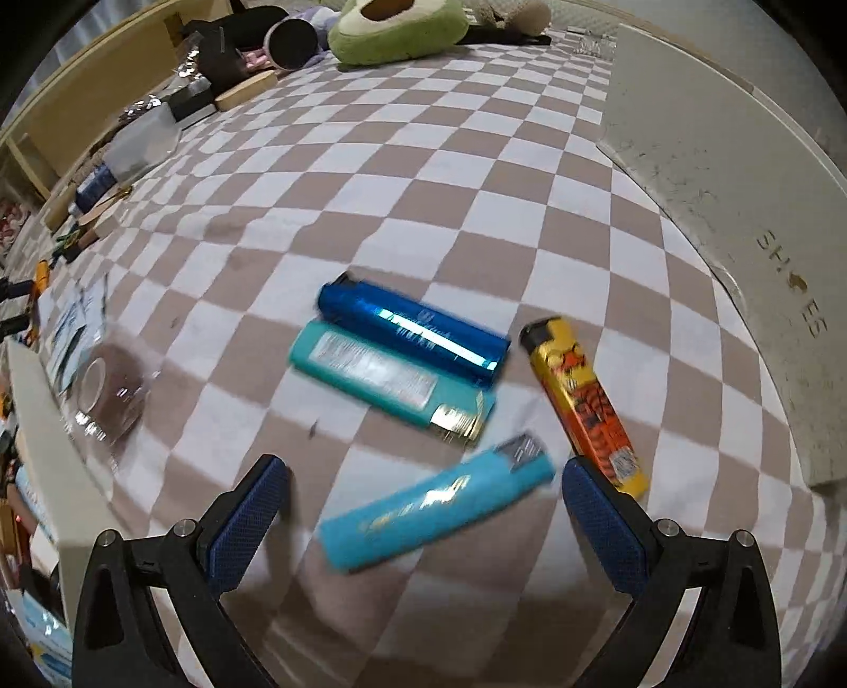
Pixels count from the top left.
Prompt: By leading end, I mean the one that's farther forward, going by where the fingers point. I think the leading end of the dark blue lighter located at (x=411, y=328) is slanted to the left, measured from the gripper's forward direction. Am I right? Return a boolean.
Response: true

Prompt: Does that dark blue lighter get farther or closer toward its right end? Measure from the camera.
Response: closer

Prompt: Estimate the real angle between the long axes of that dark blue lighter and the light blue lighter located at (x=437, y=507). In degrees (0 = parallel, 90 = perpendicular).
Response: 53 degrees

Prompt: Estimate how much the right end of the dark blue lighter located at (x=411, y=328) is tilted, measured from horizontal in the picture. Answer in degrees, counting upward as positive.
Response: -23

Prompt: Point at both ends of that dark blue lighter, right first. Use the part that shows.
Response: (x=501, y=367) and (x=320, y=289)

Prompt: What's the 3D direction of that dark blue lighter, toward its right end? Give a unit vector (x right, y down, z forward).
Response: [0.89, 0.39, -0.23]

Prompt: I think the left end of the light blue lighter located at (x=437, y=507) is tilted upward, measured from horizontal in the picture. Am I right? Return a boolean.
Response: false

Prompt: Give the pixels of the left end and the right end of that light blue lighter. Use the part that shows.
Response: (x=325, y=553) and (x=544, y=450)

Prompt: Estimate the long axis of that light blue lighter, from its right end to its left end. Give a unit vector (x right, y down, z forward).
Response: [-0.90, 0.40, -0.15]

